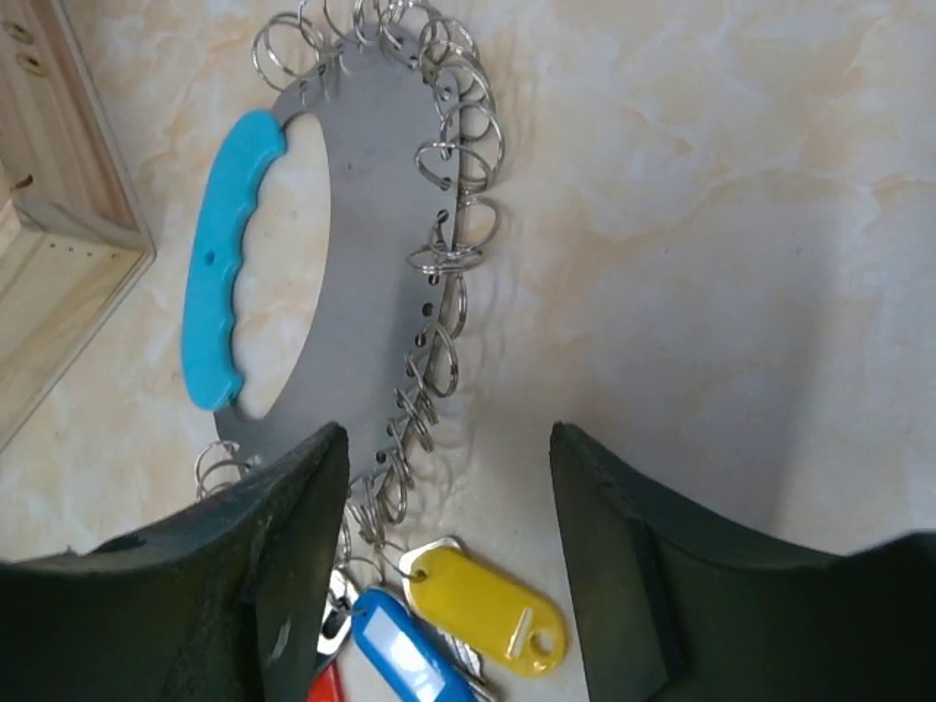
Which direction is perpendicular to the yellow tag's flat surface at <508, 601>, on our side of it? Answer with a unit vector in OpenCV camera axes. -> (-0.43, -0.11, -0.90)
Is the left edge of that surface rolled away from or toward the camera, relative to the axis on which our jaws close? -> away
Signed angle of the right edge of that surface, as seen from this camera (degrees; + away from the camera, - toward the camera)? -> -22
